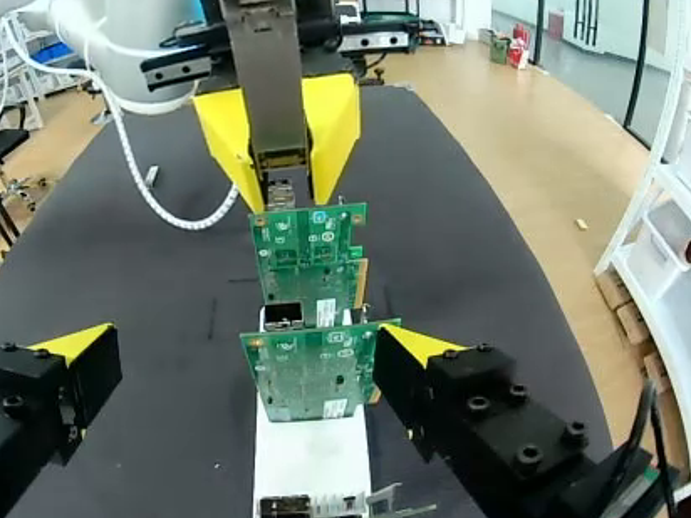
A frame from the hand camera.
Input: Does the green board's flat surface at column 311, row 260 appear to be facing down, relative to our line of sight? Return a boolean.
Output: True
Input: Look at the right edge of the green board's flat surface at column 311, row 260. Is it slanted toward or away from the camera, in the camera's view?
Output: Away from the camera
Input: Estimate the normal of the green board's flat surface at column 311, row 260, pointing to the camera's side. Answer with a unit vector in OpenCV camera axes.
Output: x=0.18, y=0.71, z=-0.68
